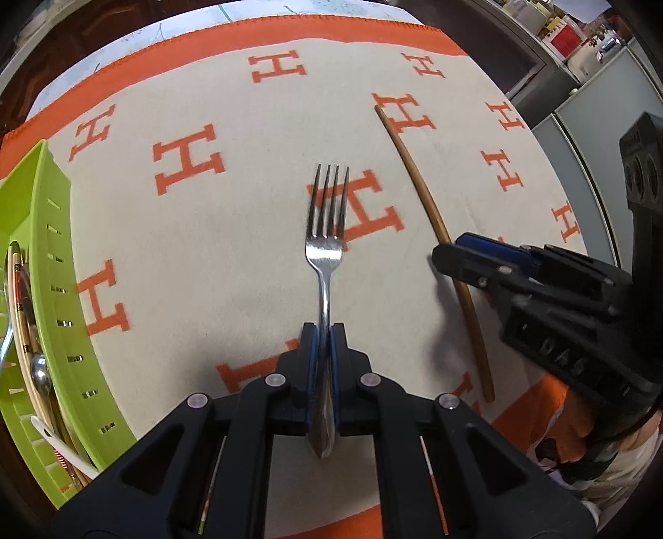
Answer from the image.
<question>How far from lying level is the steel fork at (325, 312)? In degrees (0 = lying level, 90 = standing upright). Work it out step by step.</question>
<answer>Ends: lower (321, 457); upper (328, 164)
Axis, upper to lower (right, down, forward): [-0.01, 0.97, -0.26]
Up: [0.21, -0.19, -0.96]
Result: 3 degrees</answer>
